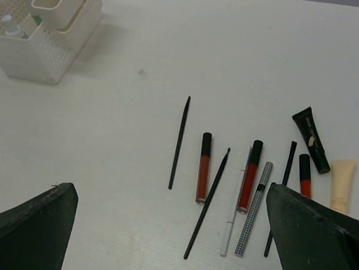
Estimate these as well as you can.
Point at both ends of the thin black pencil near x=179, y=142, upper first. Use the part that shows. x=188, y=95 and x=169, y=189
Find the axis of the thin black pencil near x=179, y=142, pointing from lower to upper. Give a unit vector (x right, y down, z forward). x=0.17, y=-0.83, z=0.54
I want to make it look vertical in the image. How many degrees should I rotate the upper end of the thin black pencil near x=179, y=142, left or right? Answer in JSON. {"turn": "left", "degrees": 12}
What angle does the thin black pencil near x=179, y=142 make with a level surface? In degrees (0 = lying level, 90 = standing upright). 0 degrees
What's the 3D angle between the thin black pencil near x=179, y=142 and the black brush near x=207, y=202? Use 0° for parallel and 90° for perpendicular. 14 degrees
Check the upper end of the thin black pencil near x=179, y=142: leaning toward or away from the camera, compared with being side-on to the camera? Away
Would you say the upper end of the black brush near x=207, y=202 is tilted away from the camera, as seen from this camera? Yes
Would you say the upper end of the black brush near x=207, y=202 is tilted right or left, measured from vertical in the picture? Right
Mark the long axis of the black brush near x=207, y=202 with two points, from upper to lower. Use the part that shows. x=229, y=148 and x=184, y=259
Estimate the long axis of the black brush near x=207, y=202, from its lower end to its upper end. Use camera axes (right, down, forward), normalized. x=0.39, y=-0.79, z=0.47
